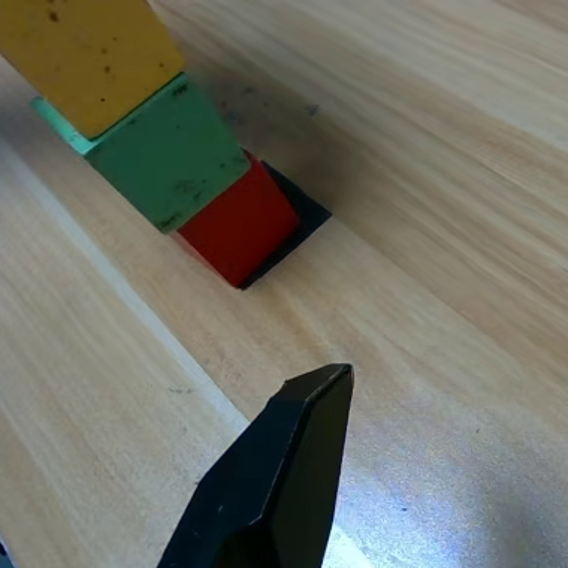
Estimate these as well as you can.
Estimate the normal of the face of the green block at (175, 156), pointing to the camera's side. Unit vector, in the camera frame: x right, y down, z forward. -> [0.55, 0.47, -0.69]
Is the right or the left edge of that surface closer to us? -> The left edge
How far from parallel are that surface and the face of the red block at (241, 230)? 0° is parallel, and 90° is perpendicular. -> 3°
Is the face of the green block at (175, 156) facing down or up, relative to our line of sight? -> Down
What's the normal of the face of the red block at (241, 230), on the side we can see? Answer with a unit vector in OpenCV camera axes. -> [0.58, 0.42, -0.70]
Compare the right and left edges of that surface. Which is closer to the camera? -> The left edge
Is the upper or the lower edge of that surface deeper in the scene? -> The lower edge
